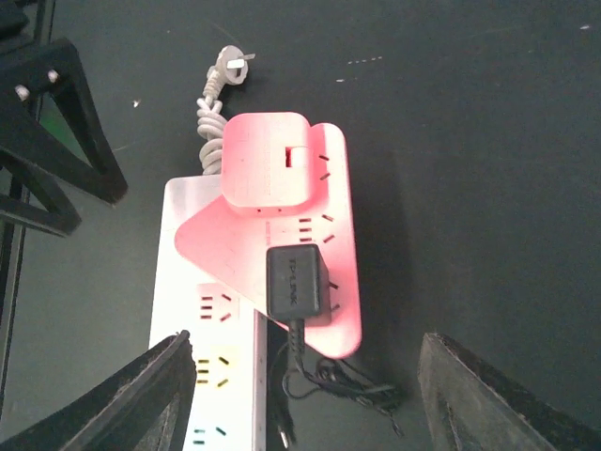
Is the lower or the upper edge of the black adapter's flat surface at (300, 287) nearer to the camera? Lower.
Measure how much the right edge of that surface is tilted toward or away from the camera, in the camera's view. 10 degrees toward.
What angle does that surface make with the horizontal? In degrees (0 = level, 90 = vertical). 2 degrees.
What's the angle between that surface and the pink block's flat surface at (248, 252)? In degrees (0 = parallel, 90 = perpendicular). 2 degrees.
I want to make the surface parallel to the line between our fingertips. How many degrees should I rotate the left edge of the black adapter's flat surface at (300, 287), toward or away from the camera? Turn it 9 degrees toward the camera.
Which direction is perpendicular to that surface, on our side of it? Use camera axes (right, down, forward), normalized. [-0.17, -0.34, -0.93]
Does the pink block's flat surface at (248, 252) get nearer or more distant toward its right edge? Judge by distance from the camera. Nearer.
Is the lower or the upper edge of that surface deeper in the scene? Upper.
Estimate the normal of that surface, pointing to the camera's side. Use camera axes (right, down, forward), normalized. [-0.15, -0.32, -0.94]
